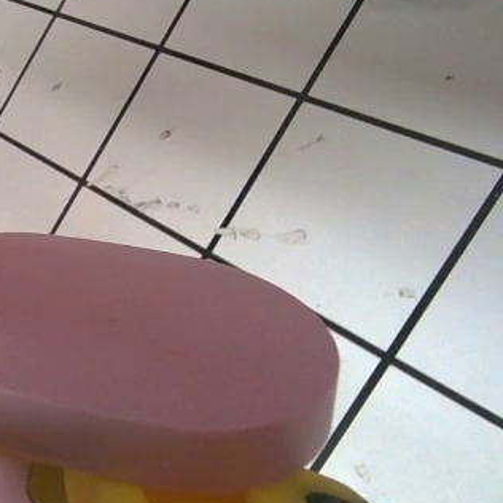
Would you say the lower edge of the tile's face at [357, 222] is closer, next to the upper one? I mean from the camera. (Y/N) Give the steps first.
Normal (right, down, forward): x=-0.29, y=-0.21, z=-0.93
Result: Y
